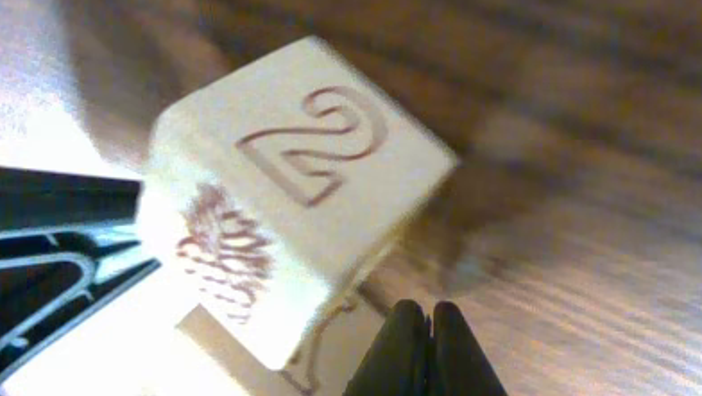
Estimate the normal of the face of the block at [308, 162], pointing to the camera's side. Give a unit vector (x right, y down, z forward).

(0.29, -0.52, -0.81)

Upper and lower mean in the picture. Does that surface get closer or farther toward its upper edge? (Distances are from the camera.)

Farther

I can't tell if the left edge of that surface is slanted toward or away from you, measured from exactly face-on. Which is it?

Toward me

